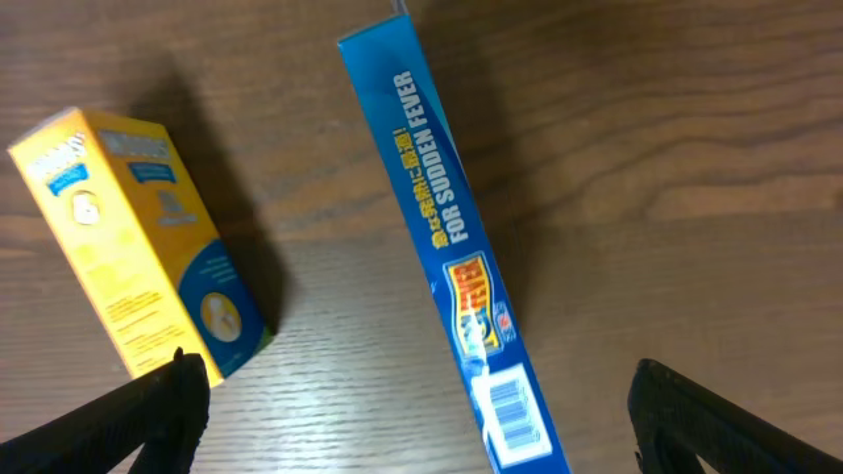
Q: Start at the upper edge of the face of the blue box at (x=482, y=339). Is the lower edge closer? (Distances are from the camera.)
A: No
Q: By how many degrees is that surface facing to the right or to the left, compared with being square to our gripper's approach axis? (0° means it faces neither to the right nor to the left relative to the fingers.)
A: 3° left
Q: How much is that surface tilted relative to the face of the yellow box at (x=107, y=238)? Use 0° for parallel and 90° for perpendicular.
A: 1°
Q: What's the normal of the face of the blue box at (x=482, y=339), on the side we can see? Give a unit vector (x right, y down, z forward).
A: (-0.05, 0.12, -0.99)
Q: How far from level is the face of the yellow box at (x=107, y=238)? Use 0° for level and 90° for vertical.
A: 2°
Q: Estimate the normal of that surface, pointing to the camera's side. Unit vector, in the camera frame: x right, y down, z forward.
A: (-0.06, 0.10, -0.99)
